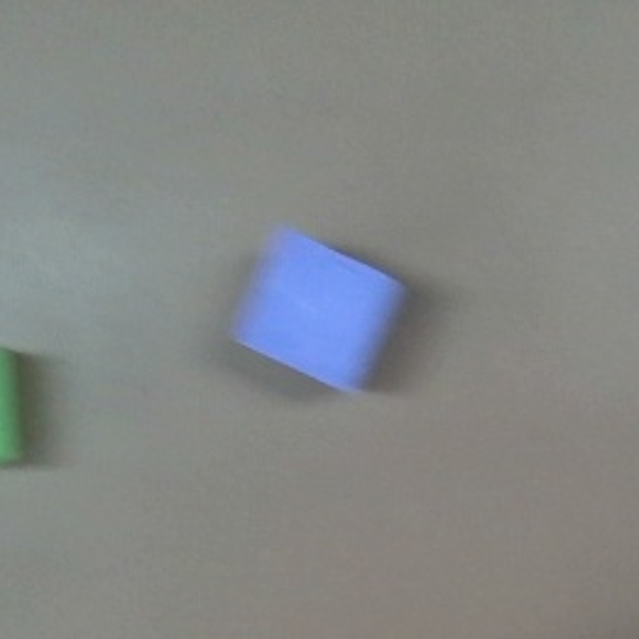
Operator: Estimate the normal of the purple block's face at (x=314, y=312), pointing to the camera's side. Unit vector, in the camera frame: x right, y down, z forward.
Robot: x=-0.10, y=-0.02, z=-0.99
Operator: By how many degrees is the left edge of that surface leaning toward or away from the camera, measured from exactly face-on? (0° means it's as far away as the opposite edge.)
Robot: 6 degrees away from the camera
